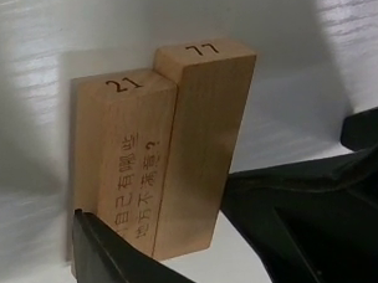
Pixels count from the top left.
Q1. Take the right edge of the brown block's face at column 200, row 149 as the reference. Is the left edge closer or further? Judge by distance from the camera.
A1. Closer.

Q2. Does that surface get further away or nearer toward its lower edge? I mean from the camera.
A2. Further away.

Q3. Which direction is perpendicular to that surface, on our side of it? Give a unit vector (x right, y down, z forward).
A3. [0.55, 0.48, -0.68]

